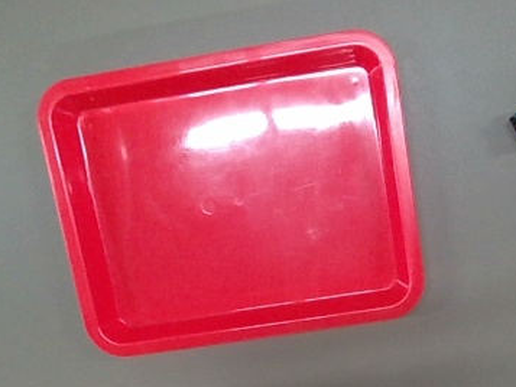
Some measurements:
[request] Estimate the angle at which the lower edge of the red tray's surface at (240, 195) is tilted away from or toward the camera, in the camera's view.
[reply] 0 degrees.
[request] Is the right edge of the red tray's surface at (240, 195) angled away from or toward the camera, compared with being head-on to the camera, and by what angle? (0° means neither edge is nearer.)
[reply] 11 degrees toward the camera.
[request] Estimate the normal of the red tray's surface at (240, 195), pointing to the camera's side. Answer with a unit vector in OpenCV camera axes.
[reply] (-0.15, 0.00, -0.99)
